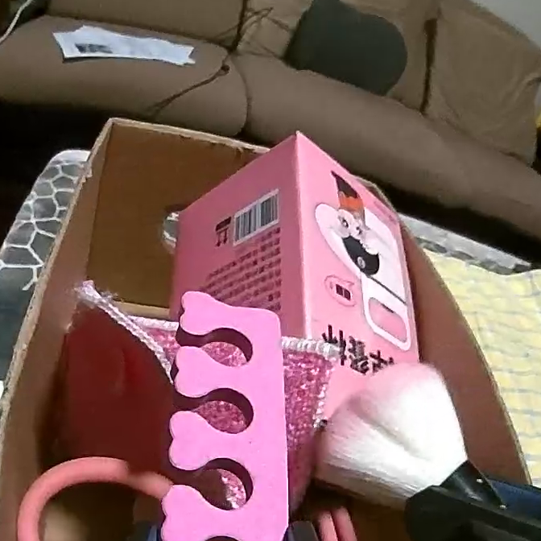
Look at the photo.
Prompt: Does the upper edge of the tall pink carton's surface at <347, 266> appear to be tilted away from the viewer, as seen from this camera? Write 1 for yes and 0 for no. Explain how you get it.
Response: Normal (right, down, forward): x=0.70, y=-0.38, z=-0.60
Result: 1

